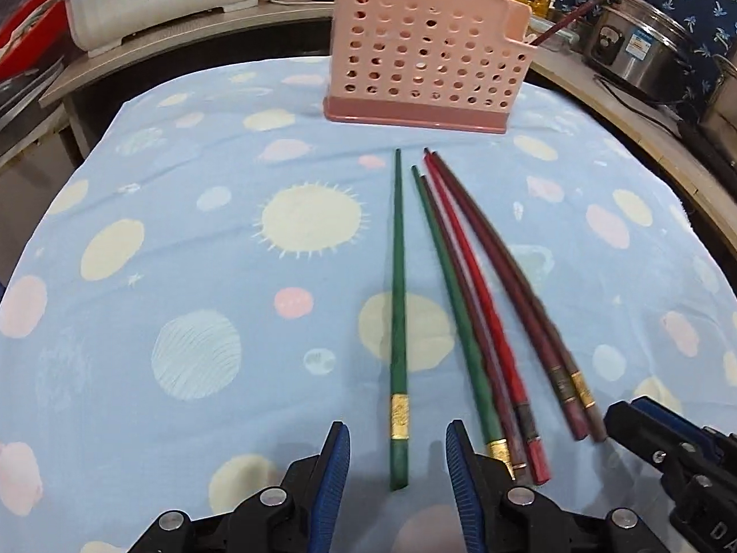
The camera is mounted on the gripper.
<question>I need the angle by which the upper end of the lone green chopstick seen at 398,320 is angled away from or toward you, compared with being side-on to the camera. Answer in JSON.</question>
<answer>{"direction": "away", "degrees": 44}</answer>
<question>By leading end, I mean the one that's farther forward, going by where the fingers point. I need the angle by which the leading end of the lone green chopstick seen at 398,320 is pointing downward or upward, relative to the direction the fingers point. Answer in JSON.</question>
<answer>{"direction": "up", "degrees": 44}</answer>
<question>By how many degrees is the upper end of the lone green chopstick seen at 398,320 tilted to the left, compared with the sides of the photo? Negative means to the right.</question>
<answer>0</answer>
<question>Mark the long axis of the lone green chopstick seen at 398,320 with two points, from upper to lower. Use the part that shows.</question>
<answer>397,150 and 398,490</answer>
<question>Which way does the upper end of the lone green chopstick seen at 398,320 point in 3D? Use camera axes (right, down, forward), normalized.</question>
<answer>(0.05, -0.76, 0.65)</answer>
